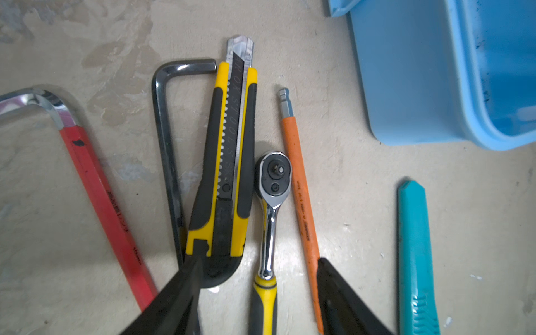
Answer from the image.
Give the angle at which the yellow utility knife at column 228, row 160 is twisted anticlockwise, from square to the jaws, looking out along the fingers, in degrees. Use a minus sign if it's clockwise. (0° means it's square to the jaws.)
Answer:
-7
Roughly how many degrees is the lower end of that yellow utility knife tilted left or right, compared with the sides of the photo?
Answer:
6° left.
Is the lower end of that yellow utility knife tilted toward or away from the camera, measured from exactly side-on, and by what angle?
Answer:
6° toward.
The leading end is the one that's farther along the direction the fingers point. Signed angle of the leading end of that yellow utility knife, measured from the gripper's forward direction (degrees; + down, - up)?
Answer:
-59
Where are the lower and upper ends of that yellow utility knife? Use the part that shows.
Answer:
column 214, row 287 and column 242, row 35
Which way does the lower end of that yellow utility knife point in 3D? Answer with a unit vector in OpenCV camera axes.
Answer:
(-0.10, 0.99, -0.06)
